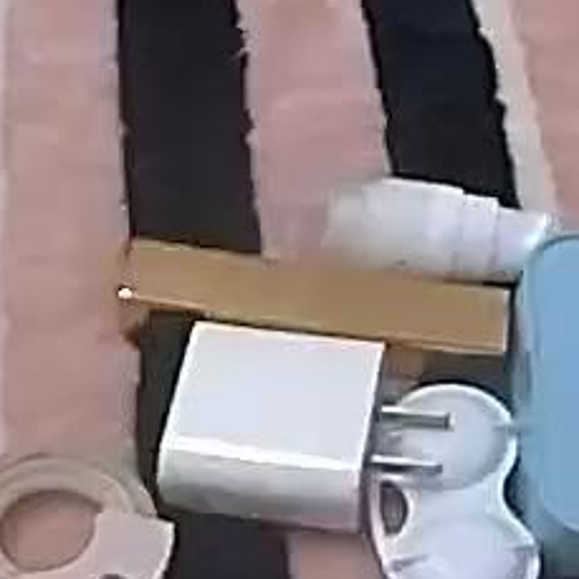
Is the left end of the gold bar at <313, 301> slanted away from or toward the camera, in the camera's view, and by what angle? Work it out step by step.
Ends: left <120, 269>; right <508, 324>
Axis, right to left (right, down, forward): x=-0.99, y=-0.16, z=-0.01
Result: 2 deg toward

